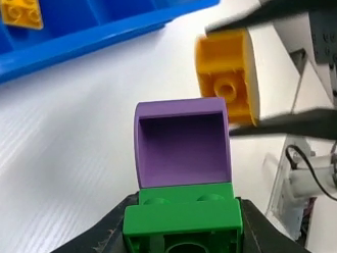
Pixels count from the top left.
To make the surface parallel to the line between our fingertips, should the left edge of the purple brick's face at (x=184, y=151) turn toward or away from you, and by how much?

0°

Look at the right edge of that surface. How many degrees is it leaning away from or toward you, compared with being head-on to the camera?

Toward by 4°

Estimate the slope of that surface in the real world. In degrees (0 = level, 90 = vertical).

52°

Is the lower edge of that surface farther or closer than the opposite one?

Closer

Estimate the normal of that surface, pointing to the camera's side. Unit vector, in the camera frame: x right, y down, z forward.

(-0.09, -0.49, -0.87)

